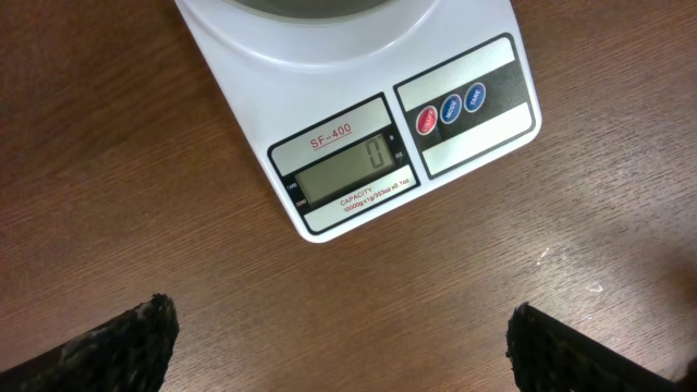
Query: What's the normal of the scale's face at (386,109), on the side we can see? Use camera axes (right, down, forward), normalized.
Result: [0.12, 0.25, -0.96]
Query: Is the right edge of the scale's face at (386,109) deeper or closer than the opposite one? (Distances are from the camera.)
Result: Deeper.
